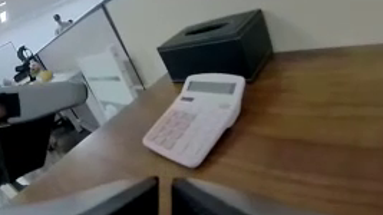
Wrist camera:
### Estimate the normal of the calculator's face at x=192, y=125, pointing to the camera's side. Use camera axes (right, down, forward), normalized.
(-0.46, -0.66, -0.59)

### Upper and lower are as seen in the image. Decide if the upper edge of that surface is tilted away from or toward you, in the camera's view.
away

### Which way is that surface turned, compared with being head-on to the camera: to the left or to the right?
left

